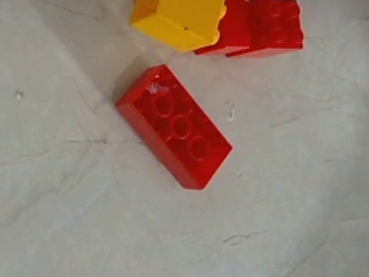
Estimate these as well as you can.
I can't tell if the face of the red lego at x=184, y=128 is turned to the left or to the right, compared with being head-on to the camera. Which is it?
right
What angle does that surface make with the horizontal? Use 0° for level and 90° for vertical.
6 deg
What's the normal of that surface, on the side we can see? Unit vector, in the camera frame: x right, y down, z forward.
x=0.47, y=0.02, z=-0.88
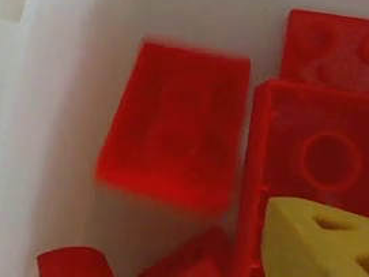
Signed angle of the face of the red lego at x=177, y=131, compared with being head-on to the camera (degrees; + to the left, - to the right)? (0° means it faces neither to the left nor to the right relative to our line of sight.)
7
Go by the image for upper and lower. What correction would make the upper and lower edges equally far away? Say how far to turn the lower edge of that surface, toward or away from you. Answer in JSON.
{"turn": "away", "degrees": 7}
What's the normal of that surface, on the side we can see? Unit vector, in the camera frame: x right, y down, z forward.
x=-0.11, y=-0.11, z=-0.99
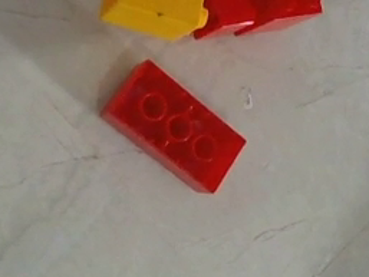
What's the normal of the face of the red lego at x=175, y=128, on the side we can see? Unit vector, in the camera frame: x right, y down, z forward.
x=0.32, y=0.01, z=-0.95
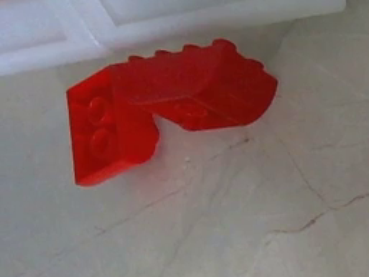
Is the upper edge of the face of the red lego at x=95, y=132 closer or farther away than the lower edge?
farther away
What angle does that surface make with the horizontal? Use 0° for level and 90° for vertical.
4 deg
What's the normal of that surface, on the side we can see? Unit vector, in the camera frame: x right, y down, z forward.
x=-0.67, y=-0.33, z=-0.67
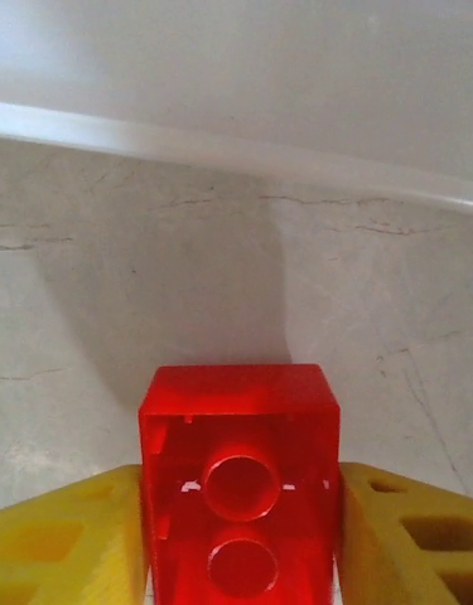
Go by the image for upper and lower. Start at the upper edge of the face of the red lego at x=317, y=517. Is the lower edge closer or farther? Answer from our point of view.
farther
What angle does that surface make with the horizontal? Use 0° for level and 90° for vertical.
6 deg
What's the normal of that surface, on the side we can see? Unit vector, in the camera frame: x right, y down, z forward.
x=0.01, y=0.12, z=-0.99
